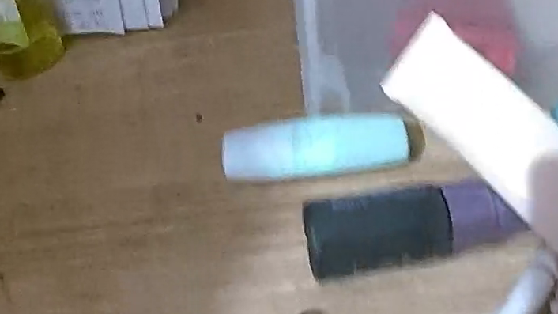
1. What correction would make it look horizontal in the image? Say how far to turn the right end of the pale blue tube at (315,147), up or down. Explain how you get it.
Ends: right (409,138); left (222,158)
Result: turn it down by 6°
